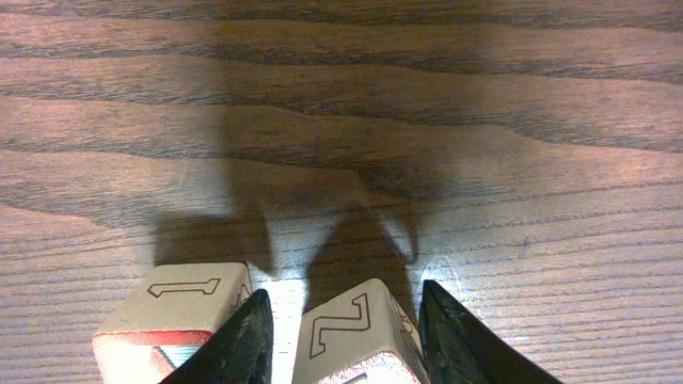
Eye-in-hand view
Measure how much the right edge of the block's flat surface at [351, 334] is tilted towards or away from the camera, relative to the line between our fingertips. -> Towards the camera by 28°
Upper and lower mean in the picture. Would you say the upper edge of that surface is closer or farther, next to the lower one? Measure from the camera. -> Farther
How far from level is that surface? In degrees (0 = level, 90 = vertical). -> 89°
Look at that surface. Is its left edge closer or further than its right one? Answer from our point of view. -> Further
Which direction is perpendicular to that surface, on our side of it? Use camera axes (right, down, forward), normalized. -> (-0.46, -0.84, -0.30)
